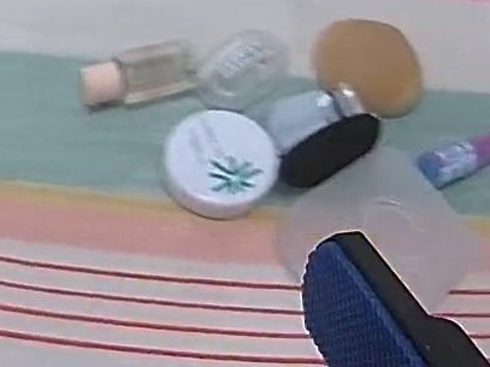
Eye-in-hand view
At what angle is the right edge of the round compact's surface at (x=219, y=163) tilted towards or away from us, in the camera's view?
11° away
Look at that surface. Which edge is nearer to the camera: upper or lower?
lower
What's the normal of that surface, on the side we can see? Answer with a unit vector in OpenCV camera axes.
(0.19, -0.53, -0.83)
